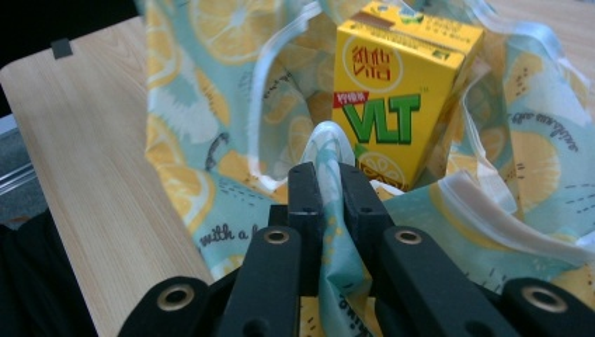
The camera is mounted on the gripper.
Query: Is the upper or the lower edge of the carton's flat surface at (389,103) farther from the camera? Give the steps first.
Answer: Normal (right, down, forward): x=-0.61, y=0.63, z=-0.48
Result: the lower edge
